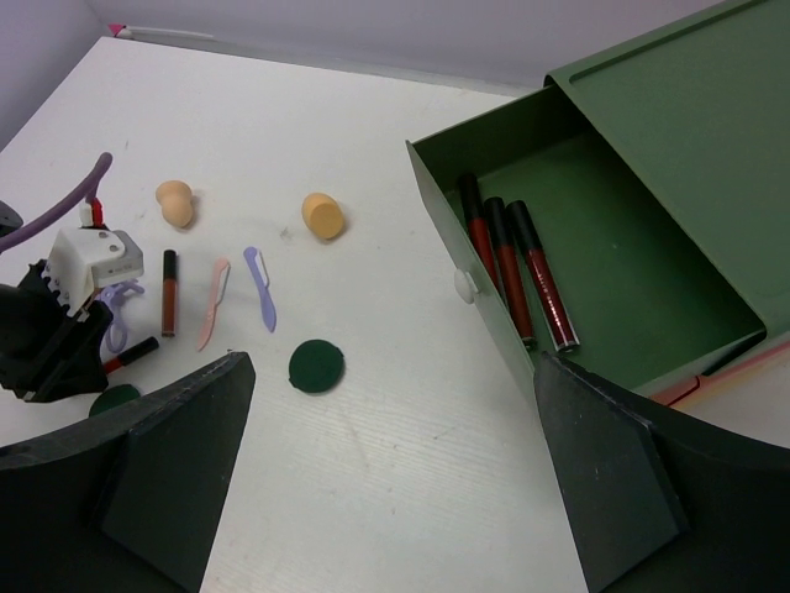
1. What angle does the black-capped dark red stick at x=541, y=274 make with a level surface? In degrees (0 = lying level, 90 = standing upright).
1 deg
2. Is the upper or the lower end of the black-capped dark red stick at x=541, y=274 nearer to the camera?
lower
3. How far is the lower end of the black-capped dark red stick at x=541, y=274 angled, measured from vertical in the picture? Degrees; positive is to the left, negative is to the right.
-20
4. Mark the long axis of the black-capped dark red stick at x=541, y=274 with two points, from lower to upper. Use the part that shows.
x=569, y=349 and x=514, y=201
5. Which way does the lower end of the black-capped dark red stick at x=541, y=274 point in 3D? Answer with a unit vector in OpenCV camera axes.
x=0.18, y=0.87, z=-0.46
